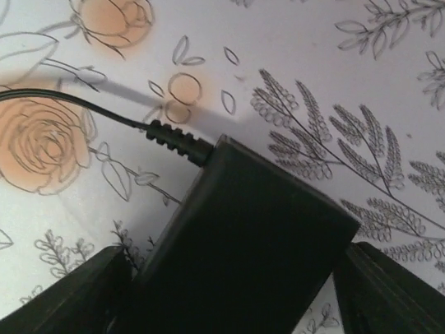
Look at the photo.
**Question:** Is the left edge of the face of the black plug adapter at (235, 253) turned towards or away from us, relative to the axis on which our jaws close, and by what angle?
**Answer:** towards us by 4°

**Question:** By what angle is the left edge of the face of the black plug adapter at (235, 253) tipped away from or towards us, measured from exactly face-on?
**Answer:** towards us by 3°

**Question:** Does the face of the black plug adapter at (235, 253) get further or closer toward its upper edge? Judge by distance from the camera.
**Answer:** closer

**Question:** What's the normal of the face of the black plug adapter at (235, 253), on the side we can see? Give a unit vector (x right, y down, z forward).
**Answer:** x=0.01, y=0.21, z=-0.98

